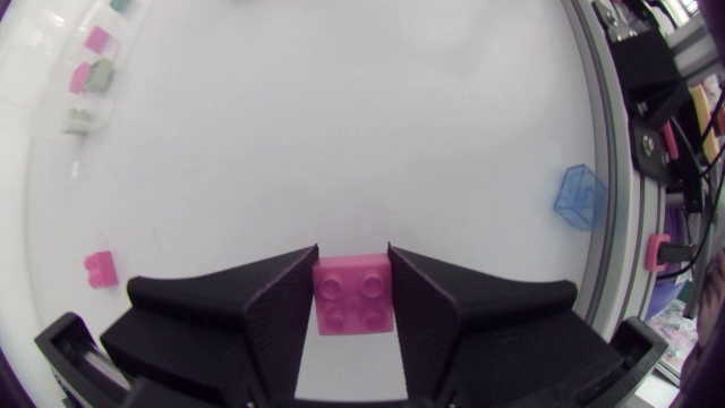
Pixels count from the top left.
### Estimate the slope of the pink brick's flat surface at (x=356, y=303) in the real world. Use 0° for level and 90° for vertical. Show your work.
Normal (right, down, forward): [0.04, 0.00, -1.00]
Up: [-0.03, -0.03, -1.00]
Result: 4°.

